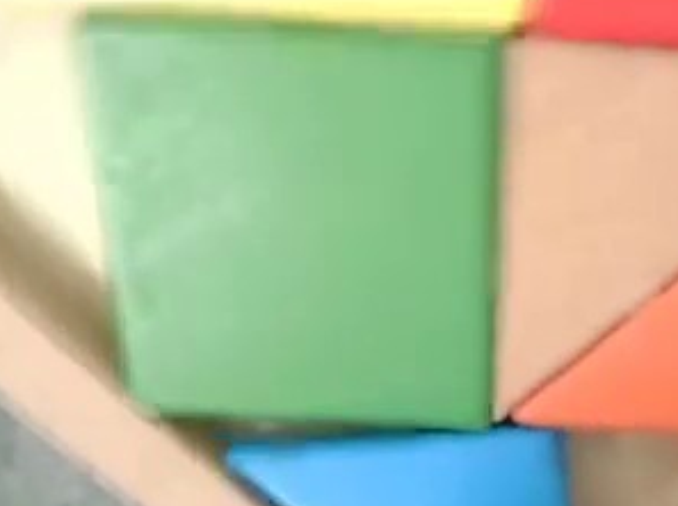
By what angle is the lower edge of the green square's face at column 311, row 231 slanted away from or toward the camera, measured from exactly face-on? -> Away by 16°
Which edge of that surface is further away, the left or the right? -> Left
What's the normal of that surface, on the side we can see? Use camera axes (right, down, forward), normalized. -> x=-0.21, y=0.28, z=-0.94
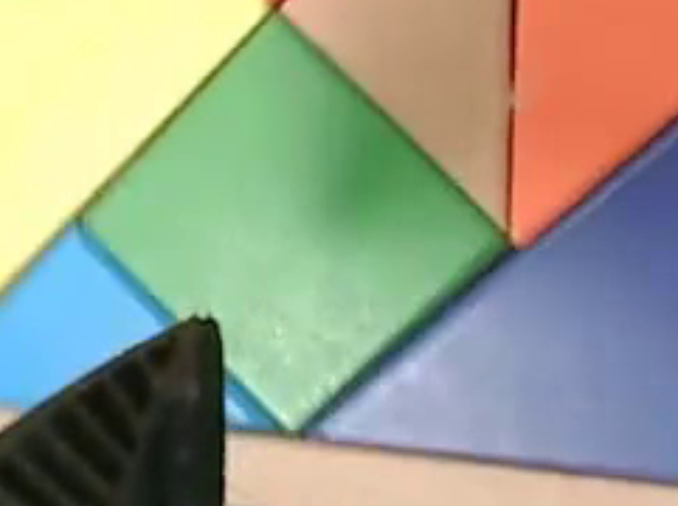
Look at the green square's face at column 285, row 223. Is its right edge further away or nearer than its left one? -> Nearer
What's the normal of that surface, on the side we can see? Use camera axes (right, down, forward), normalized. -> x=-0.28, y=0.29, z=-0.92
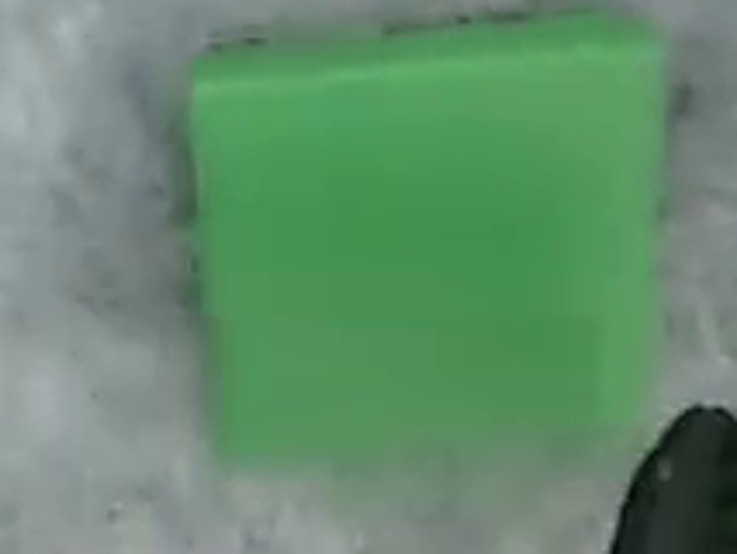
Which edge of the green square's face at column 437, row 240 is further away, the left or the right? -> Right
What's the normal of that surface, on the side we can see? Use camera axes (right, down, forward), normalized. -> x=0.16, y=0.46, z=-0.87
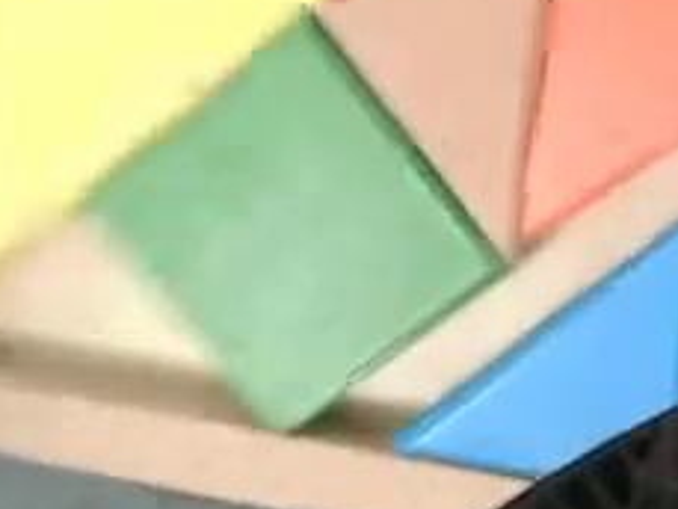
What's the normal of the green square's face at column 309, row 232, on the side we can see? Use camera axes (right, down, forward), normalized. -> x=-0.44, y=0.23, z=-0.87
